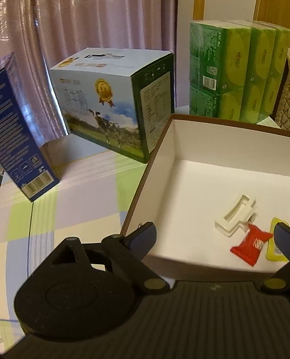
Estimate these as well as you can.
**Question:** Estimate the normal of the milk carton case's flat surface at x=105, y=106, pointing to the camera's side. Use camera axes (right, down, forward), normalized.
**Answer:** x=-0.54, y=0.71, z=-0.45

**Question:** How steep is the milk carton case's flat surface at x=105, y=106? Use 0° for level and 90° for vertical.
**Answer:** 89 deg

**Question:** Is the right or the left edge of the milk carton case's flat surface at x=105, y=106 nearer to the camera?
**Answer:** right

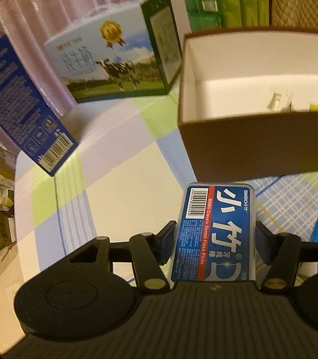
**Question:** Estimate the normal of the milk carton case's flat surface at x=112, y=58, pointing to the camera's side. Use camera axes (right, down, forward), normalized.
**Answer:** x=-0.28, y=0.87, z=-0.41

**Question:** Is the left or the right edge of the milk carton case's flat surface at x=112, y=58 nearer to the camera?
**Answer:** right

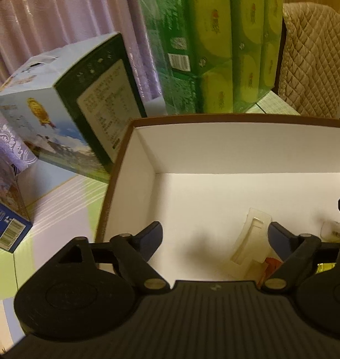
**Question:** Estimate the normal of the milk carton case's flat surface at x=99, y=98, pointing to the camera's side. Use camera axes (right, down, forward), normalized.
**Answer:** x=0.89, y=0.24, z=-0.38

